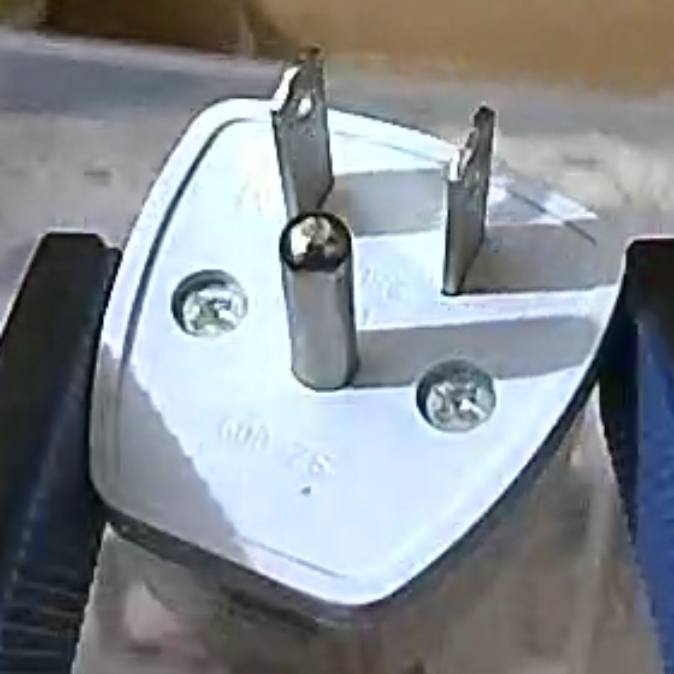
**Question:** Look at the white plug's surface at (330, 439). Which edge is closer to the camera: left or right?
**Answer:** the right edge

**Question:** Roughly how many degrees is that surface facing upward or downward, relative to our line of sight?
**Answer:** upward by 23°

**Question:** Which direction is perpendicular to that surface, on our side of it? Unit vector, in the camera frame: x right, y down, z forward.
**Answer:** x=-0.16, y=-0.45, z=-0.88

